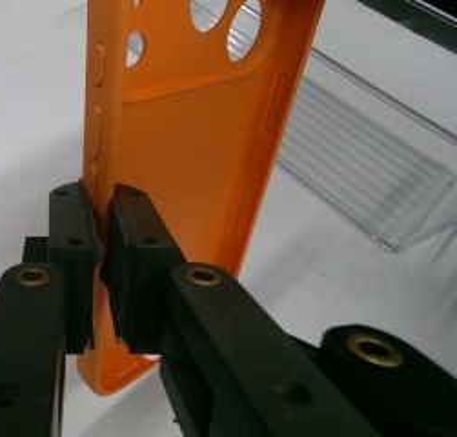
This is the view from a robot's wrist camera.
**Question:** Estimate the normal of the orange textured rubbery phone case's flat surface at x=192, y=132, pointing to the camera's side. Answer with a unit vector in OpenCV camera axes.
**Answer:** [0.71, 0.52, -0.47]

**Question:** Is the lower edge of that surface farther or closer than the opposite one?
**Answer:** farther

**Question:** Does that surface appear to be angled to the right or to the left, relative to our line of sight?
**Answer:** to the right

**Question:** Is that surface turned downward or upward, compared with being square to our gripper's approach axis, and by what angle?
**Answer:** downward by 18 deg

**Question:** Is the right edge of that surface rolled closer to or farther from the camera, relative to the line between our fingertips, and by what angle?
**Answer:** farther from the camera by 29 deg

